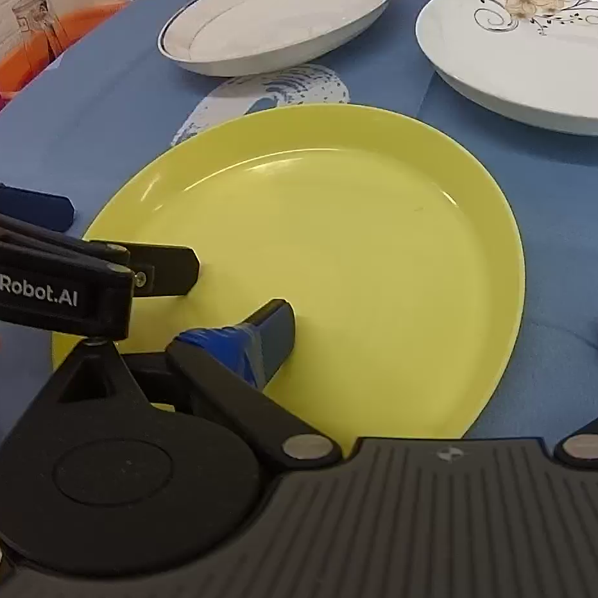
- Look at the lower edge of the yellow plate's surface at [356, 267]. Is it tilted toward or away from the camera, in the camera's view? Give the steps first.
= Normal (right, down, forward): (-0.30, -0.51, -0.81)
Result: toward
